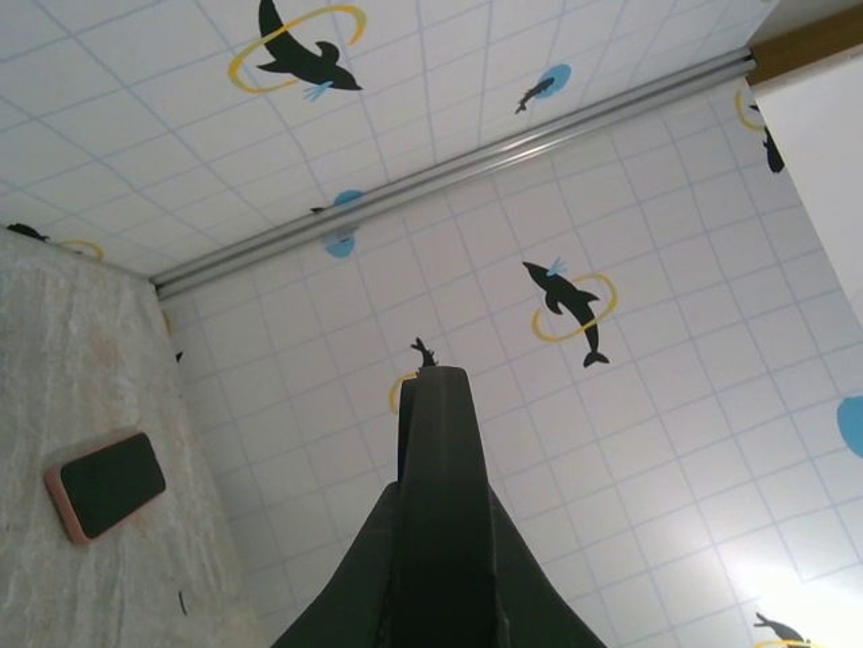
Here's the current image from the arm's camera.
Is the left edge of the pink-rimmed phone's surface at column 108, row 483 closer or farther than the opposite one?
Closer.
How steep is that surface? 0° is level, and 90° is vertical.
1°.
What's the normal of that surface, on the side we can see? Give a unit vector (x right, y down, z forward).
(0.93, -0.37, 0.00)
